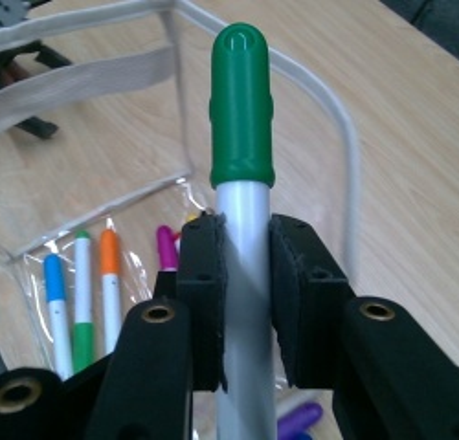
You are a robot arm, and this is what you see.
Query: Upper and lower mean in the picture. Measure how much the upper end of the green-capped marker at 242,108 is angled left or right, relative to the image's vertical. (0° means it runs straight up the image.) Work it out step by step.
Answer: Ends: upper 240,22; lower 244,186
Result: Left by 1 degree
